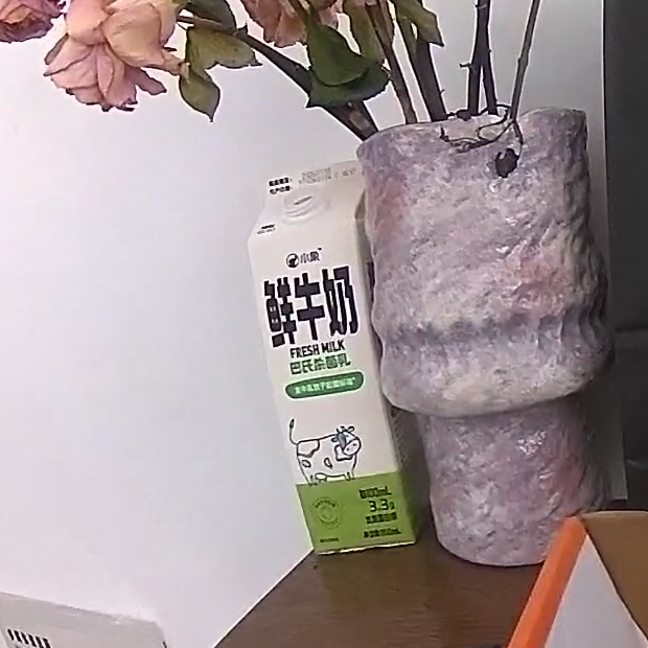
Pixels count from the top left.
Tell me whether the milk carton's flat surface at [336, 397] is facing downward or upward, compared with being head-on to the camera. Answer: Down
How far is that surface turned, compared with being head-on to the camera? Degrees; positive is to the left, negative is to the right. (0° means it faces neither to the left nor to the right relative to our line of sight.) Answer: 19
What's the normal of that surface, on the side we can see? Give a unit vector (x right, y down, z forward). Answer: x=-0.33, y=0.17, z=-0.93
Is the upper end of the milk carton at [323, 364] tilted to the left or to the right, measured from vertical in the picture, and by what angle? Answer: Left by 11 deg
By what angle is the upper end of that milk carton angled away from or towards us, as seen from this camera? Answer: Towards by 9 deg
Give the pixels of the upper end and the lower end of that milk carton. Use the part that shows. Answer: [296, 171] and [367, 555]
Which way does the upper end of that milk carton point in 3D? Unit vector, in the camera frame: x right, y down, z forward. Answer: x=-0.19, y=-0.98, z=-0.10
